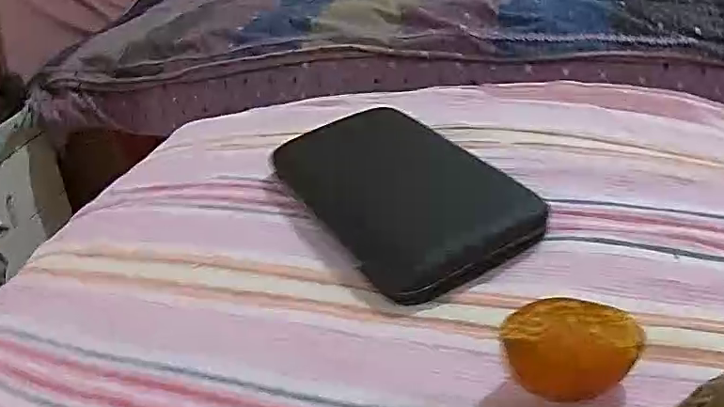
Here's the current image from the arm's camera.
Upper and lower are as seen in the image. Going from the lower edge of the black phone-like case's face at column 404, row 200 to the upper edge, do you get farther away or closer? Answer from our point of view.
farther away
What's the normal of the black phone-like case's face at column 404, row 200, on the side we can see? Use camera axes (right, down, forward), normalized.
[-0.19, -0.81, -0.55]
